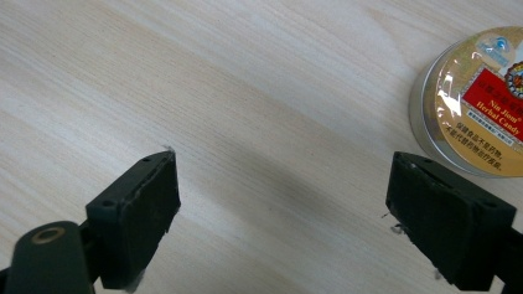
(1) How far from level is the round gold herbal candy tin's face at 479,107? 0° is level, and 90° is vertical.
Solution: 0 degrees.
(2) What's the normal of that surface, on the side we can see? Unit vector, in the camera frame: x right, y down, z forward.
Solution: [-0.03, -0.05, -1.00]
